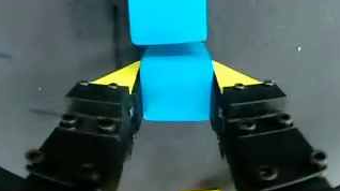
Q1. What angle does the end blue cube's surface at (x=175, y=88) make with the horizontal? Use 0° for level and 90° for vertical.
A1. 6 deg

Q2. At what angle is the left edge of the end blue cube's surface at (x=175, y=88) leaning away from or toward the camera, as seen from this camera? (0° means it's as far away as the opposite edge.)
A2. 2 deg toward

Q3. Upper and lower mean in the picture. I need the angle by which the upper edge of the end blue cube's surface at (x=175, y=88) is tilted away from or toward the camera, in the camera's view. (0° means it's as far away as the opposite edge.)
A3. 23 deg toward

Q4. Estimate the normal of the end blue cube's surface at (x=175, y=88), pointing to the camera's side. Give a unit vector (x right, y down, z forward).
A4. [0.00, 0.42, -0.91]

